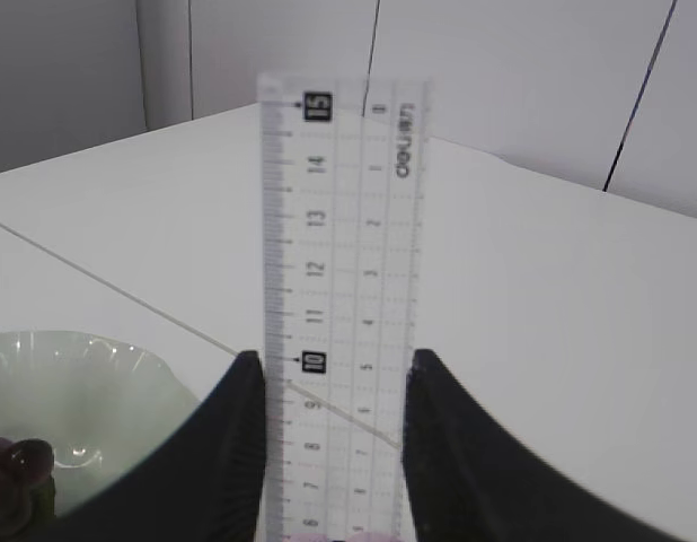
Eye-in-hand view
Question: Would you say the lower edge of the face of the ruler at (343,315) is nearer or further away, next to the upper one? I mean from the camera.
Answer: further away

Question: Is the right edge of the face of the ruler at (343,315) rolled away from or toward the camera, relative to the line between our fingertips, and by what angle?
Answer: toward the camera by 4 degrees

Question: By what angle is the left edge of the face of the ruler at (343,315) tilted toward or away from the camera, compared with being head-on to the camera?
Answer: away from the camera by 2 degrees

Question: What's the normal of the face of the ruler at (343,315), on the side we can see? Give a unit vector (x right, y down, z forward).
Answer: [-0.02, 0.33, -0.94]

